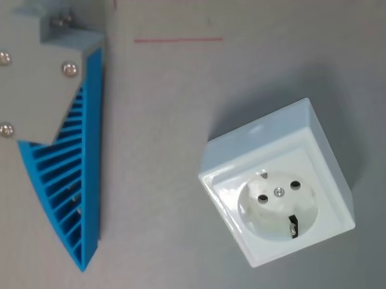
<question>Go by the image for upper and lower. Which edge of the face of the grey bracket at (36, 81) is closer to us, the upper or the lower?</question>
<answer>upper</answer>
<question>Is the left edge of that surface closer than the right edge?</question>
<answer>no</answer>
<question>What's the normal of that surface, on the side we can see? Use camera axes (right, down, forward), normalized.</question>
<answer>[-0.08, 0.38, -0.92]</answer>
